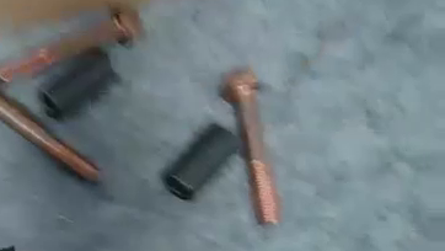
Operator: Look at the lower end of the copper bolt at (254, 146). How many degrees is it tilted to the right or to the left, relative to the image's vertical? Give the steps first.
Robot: Ends: lower (271, 224); upper (238, 69)
Result: to the right by 12 deg
